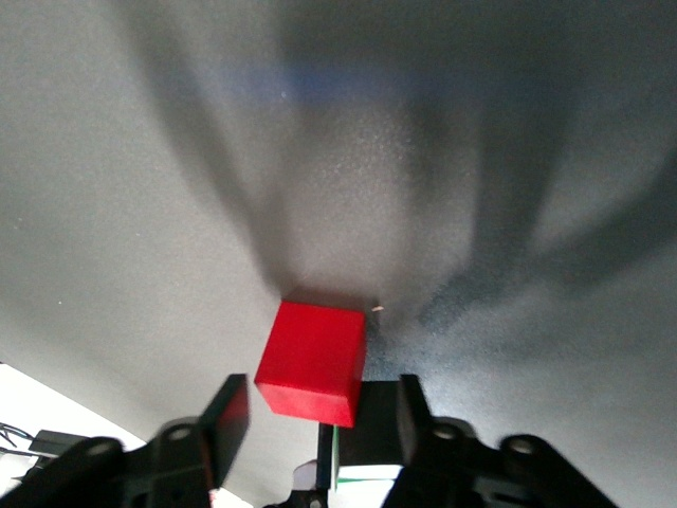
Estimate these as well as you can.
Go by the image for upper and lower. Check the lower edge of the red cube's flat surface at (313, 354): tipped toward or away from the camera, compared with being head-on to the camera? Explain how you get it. Normal (right, down, forward): x=-0.03, y=-0.67, z=-0.74
Result: toward
